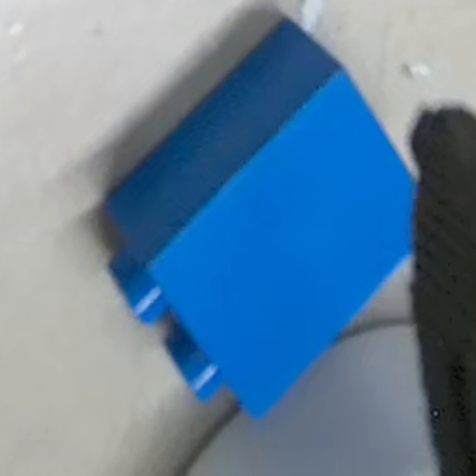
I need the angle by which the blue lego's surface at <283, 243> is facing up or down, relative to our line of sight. 31 deg down
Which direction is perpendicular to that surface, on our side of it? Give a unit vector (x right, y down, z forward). x=0.42, y=0.46, z=-0.78
